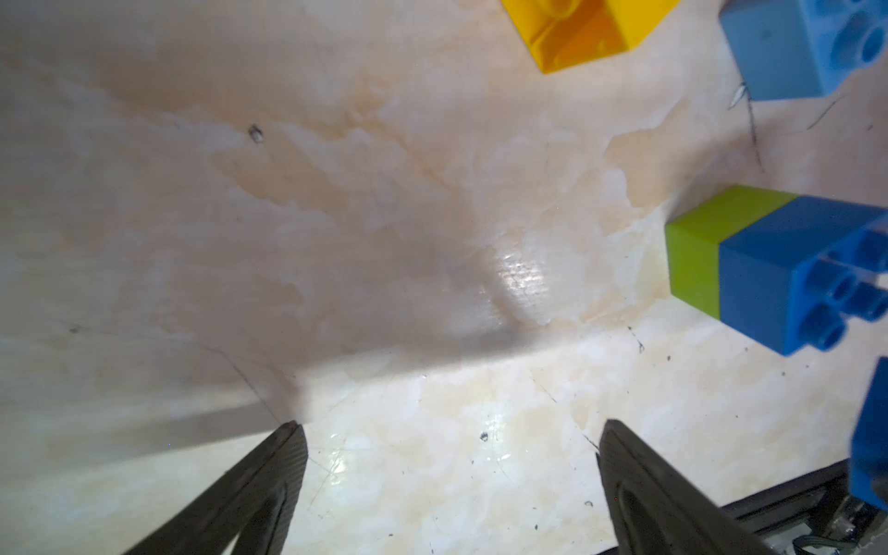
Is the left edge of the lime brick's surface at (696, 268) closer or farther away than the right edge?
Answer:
farther away
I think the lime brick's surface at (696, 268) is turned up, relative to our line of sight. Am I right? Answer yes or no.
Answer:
no
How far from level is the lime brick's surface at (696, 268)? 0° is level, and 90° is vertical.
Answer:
89 degrees
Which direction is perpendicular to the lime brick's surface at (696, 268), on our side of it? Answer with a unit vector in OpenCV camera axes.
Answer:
x=-0.90, y=0.44, z=-0.01
